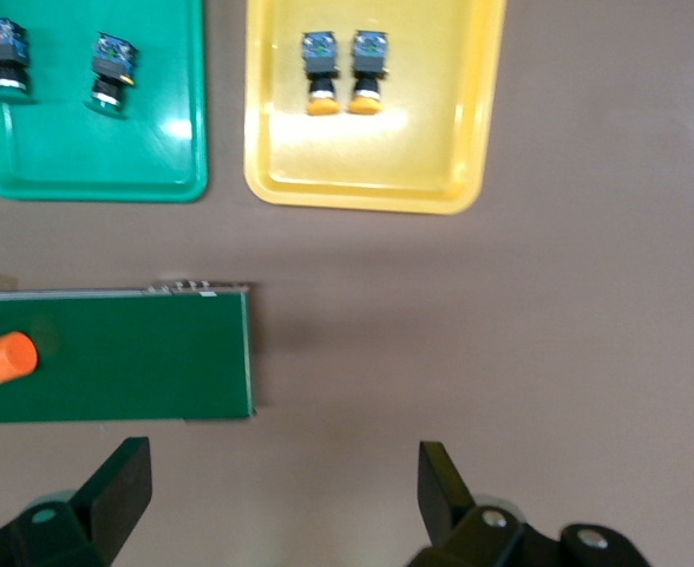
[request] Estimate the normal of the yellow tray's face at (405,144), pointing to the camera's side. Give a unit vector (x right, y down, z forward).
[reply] [0.07, 0.22, -0.97]
